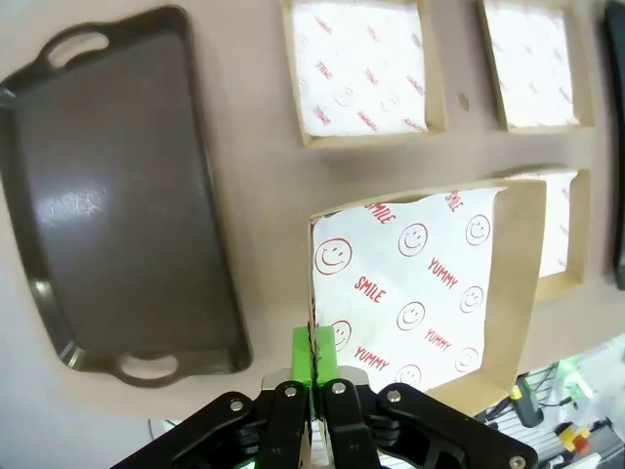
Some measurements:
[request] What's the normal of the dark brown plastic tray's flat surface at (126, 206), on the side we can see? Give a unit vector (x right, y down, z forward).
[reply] [0.00, 0.27, -0.96]
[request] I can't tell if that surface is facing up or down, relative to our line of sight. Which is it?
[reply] Down.
